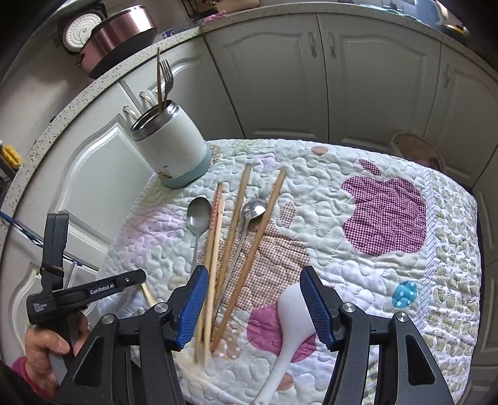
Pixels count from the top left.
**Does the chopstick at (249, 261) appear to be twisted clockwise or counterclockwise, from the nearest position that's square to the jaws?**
Clockwise

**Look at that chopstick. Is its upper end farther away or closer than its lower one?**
Farther away

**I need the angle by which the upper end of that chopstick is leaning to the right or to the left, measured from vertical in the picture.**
To the right by 22°

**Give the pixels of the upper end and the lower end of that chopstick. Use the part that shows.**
(284, 169) and (212, 351)

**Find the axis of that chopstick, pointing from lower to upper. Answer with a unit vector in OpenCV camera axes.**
[0.36, -0.83, 0.43]

